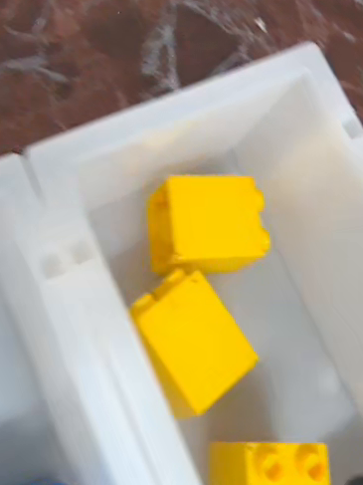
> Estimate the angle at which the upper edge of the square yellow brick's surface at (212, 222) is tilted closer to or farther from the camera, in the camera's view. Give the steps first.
Normal (right, down, forward): x=0.34, y=-0.23, z=-0.91
Result: 16° farther from the camera
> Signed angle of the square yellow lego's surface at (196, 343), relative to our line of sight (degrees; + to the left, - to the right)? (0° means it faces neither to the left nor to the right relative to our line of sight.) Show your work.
Normal (right, down, forward): x=0.30, y=-0.24, z=-0.93
Result: -19
